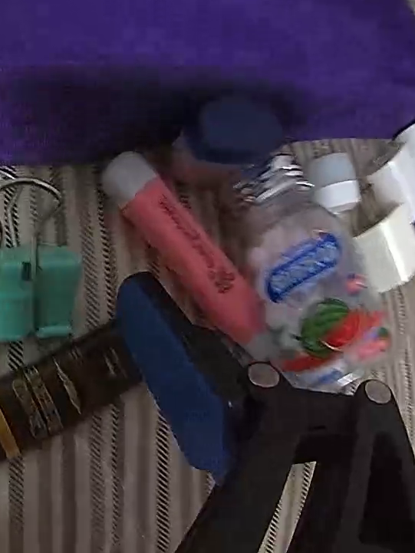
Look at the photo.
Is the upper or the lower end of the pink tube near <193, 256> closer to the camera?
Upper.
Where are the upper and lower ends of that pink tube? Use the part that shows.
<110, 163> and <270, 352>
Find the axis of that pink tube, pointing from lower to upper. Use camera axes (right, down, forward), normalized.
x=-0.65, y=-0.73, z=-0.22
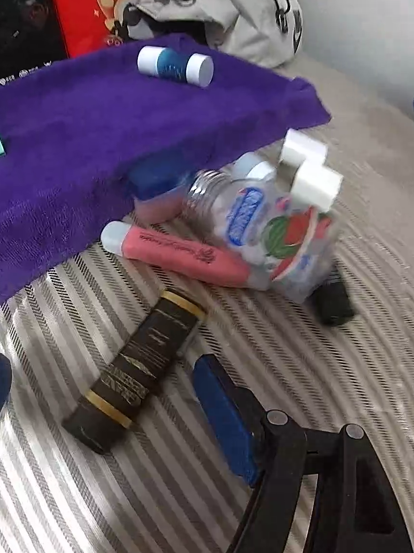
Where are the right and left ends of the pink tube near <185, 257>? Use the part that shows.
<267, 284> and <102, 232>
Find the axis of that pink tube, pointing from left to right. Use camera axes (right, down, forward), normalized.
x=0.95, y=0.31, z=-0.02
